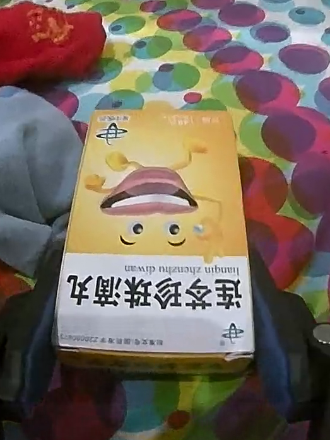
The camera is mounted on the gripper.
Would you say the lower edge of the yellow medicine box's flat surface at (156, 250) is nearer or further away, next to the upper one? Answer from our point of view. nearer
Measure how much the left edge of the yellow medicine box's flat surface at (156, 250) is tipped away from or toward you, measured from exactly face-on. 1 degree away from me
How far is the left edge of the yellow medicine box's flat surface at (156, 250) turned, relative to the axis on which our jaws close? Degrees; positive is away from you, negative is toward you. 1
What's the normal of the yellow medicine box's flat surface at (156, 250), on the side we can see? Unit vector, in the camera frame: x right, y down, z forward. (0.00, -0.50, -0.87)
